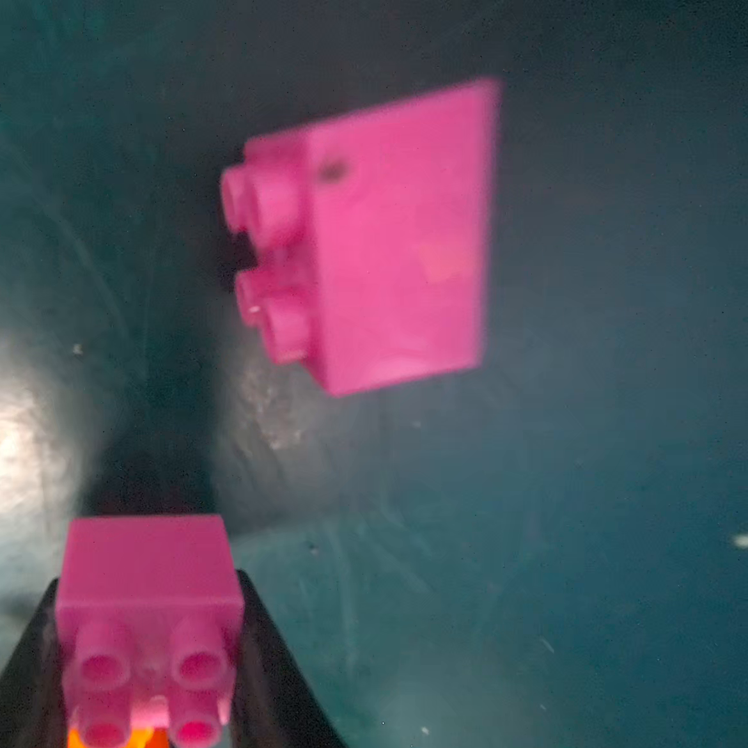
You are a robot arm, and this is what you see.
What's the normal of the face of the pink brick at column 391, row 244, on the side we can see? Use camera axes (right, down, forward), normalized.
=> (0.46, 0.38, -0.80)
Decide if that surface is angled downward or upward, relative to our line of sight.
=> Downward.
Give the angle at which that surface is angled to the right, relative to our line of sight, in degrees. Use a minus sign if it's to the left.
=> 30
